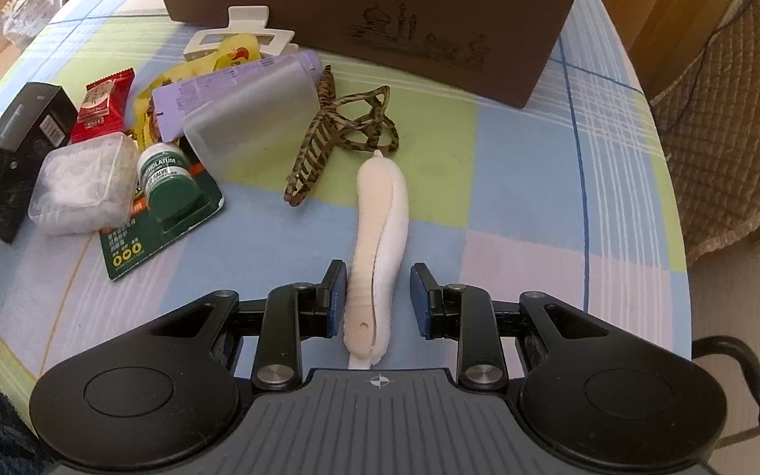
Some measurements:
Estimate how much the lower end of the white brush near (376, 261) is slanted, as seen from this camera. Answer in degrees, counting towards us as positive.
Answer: 20
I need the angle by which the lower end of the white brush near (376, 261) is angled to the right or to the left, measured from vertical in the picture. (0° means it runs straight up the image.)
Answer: Left by 8°
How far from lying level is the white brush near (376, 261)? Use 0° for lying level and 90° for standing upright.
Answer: 1°
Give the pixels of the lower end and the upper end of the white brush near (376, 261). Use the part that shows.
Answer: (360, 370) and (391, 152)
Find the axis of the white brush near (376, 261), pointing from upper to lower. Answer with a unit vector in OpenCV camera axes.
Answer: (-0.13, 0.92, -0.37)
